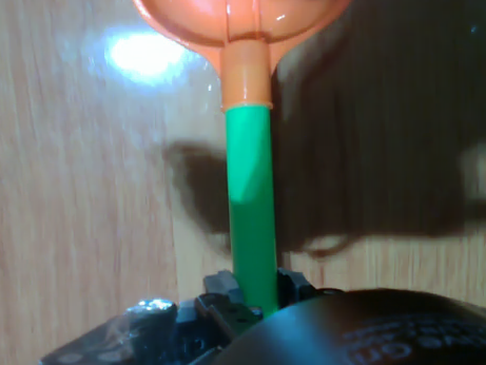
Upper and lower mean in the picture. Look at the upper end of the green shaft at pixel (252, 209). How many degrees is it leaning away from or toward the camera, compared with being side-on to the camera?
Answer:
0°
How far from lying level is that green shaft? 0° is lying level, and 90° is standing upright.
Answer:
23°
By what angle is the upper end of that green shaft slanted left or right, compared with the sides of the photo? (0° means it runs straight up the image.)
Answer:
3° left
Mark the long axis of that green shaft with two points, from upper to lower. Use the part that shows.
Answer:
(247, 105) and (258, 316)
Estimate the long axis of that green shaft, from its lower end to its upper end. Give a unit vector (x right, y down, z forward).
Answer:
[-0.05, -1.00, 0.06]
